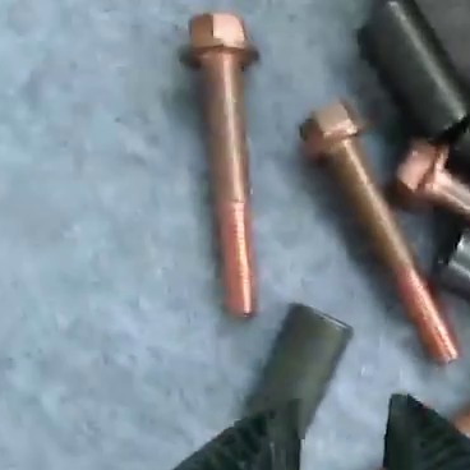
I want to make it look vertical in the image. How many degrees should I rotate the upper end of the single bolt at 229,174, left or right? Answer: Turn it 5° right.
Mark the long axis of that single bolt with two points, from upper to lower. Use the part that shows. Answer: 215,13 and 241,316
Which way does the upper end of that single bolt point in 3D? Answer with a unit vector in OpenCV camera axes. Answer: [-0.07, -1.00, 0.03]
